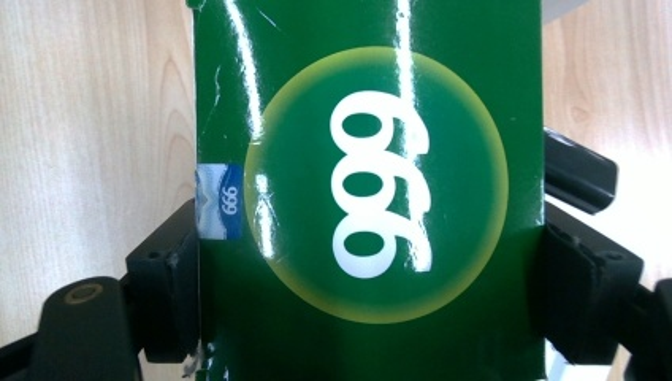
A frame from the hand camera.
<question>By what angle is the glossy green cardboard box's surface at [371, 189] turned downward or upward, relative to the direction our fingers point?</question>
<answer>16 degrees up</answer>
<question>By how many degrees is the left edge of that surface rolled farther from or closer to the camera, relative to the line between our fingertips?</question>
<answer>1 degree closer</answer>
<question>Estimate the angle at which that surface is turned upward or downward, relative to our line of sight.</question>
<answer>2 degrees down</answer>
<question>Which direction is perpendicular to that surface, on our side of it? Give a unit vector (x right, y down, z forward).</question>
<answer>(0.02, 0.04, -1.00)</answer>
